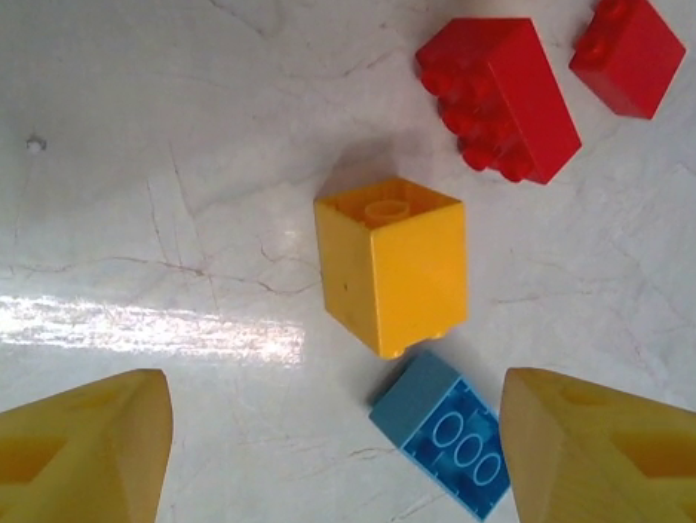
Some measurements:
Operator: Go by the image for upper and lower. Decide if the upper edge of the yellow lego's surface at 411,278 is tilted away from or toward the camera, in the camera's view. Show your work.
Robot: Normal (right, down, forward): [0.50, 0.33, -0.80]
Result: Toward
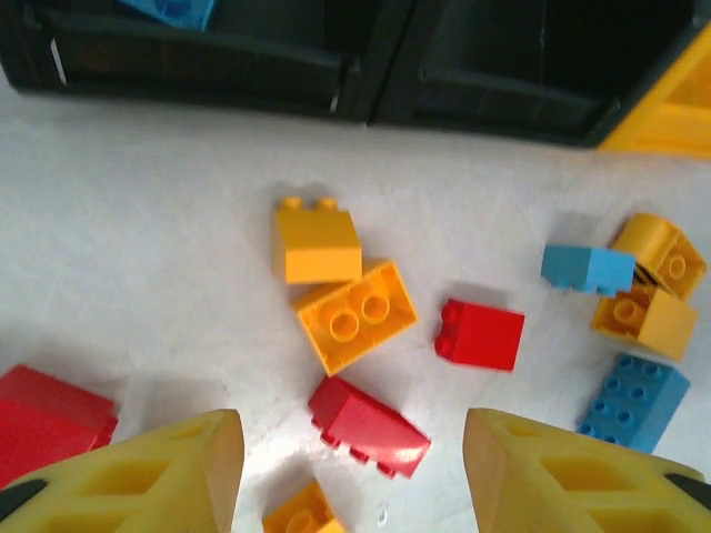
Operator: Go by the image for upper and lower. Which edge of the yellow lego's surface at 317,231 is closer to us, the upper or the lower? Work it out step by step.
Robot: Normal (right, down, forward): [0.22, -0.67, -0.71]
Result: Lower
